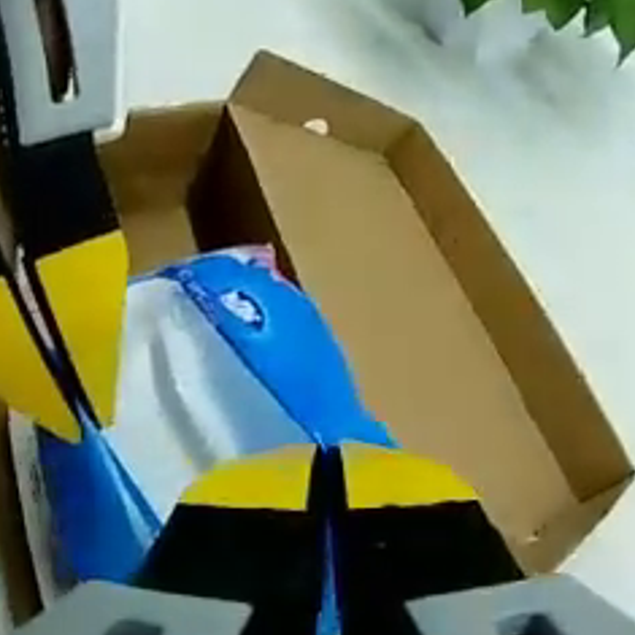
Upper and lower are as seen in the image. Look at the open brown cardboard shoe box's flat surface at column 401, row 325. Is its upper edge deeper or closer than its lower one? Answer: Deeper
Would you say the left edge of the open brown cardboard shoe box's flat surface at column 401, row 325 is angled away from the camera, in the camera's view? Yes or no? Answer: No
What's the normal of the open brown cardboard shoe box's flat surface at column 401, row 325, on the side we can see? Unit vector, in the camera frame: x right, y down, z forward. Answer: [0.62, -0.53, -0.57]
